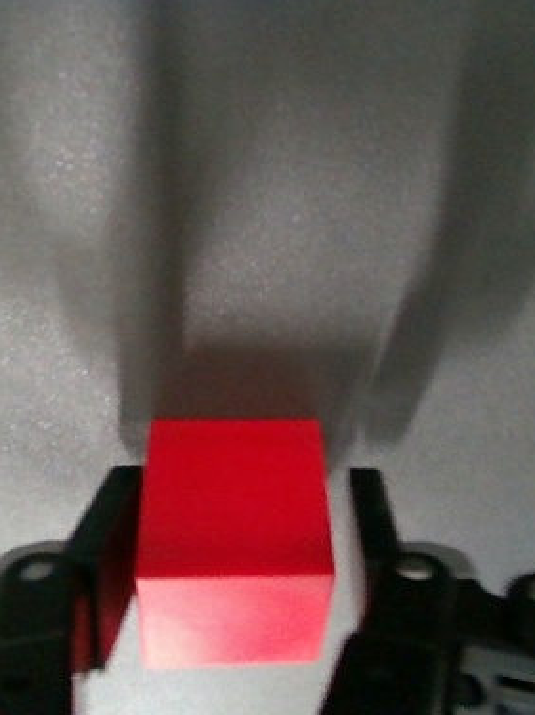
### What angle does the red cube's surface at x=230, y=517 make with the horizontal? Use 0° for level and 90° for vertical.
90°.

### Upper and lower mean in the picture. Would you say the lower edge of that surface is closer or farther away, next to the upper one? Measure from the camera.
Closer.

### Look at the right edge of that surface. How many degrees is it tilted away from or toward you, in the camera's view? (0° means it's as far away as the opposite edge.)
Away from me by 1°.

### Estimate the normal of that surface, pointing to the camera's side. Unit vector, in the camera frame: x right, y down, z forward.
x=0.05, y=-0.71, z=-0.71

